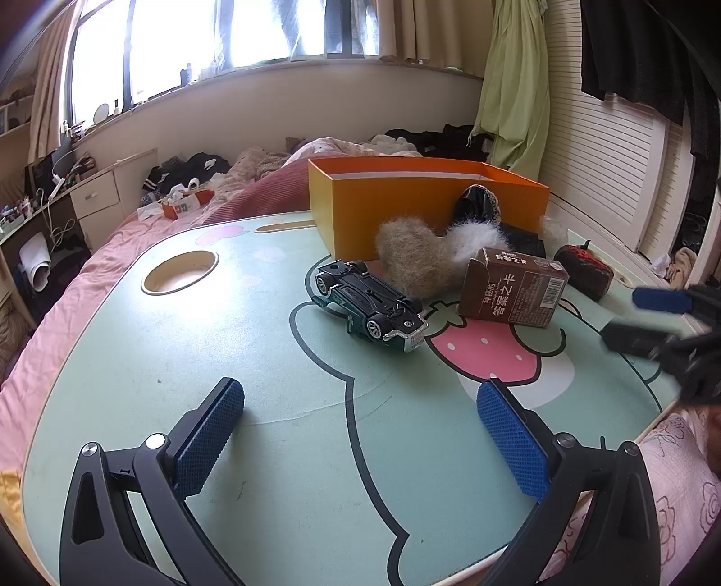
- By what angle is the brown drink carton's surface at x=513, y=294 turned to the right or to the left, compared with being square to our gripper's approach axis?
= left by 14 degrees
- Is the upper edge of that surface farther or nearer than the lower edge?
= nearer
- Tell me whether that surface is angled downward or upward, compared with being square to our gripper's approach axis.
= down
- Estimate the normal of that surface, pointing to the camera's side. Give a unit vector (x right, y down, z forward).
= x=-0.22, y=0.55, z=-0.81
